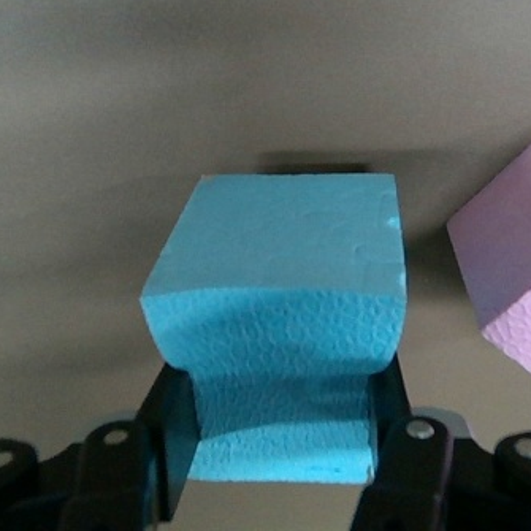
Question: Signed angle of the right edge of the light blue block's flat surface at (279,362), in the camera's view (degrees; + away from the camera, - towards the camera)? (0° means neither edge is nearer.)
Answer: -8

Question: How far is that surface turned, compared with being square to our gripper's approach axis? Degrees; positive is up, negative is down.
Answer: -16

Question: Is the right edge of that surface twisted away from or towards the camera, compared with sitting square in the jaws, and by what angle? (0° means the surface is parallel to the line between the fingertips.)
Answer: 3 deg towards.

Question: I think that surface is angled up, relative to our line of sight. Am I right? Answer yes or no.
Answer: No.

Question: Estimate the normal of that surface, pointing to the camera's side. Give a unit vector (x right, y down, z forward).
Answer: (-0.13, 0.55, -0.83)

